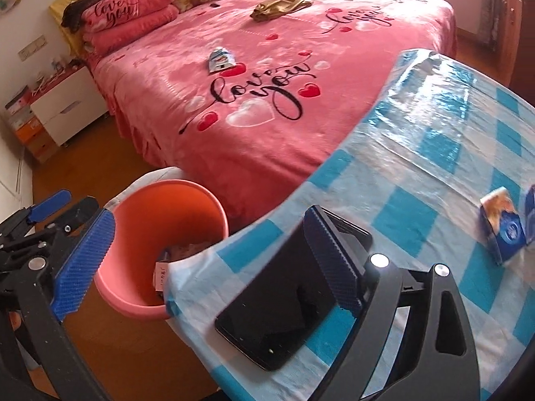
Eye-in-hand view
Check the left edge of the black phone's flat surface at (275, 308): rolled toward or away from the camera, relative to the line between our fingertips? Away from the camera
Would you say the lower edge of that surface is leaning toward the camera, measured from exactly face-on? Yes
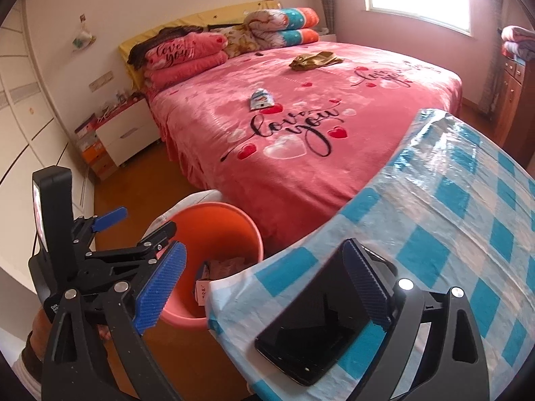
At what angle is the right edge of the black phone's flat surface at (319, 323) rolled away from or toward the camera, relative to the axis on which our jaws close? Toward the camera by 9 degrees
